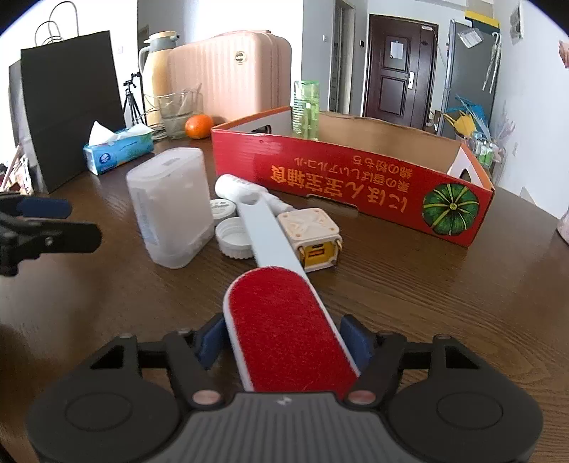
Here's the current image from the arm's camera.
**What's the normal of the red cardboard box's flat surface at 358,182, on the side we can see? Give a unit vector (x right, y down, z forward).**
[-0.45, 0.55, -0.70]

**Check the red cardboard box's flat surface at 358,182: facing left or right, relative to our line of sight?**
left

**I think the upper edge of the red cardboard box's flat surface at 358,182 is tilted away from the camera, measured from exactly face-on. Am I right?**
no

